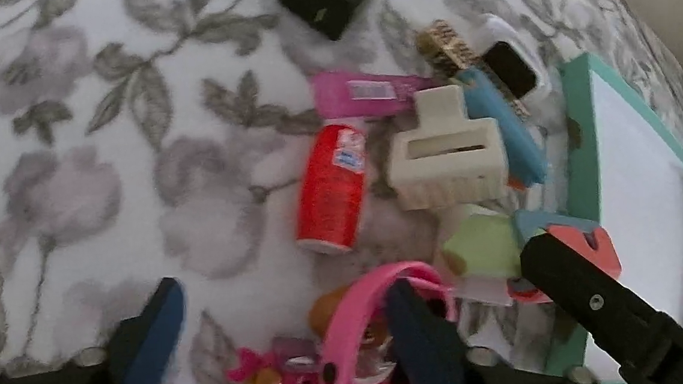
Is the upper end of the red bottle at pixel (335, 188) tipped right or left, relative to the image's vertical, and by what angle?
right by 11°

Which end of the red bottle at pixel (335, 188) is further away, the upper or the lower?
upper

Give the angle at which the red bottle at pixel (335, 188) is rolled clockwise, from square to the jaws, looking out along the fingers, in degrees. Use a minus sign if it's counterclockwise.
14

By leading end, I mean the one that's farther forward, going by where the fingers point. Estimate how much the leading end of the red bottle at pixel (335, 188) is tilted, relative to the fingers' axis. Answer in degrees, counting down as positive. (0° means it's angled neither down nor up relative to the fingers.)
-62

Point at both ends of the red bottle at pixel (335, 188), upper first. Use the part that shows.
(346, 123) and (322, 253)

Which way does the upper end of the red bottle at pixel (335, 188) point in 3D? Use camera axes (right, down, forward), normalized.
x=0.18, y=-0.95, z=0.24

